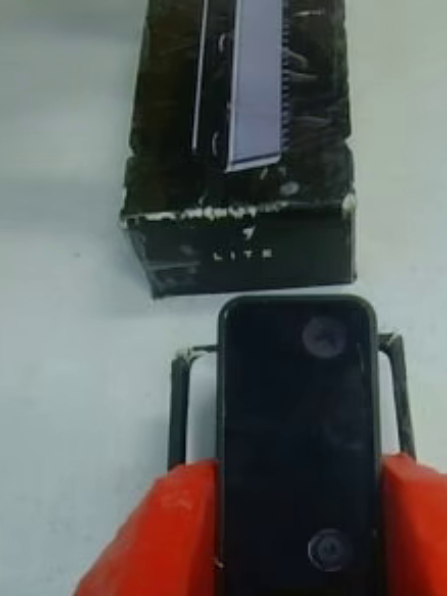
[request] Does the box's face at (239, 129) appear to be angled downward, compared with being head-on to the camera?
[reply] Nope.
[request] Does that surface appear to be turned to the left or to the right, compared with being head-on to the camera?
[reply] Left.
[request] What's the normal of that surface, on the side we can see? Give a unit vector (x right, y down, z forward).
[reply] x=-0.18, y=-0.66, z=-0.73
